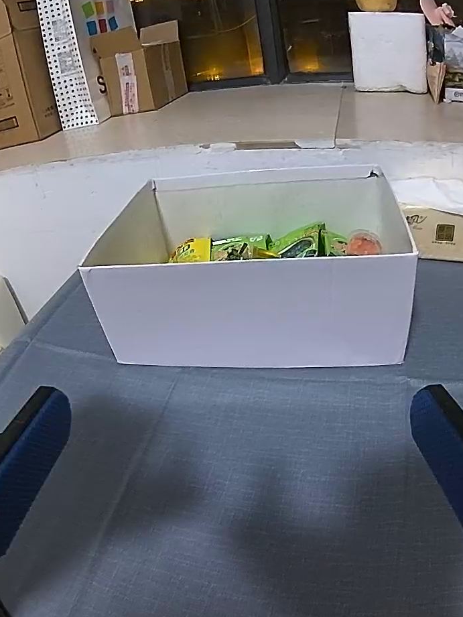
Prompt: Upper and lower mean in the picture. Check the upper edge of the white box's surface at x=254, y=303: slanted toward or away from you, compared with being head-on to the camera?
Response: toward

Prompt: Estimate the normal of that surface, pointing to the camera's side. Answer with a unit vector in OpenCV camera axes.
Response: (-0.15, 0.64, -0.75)

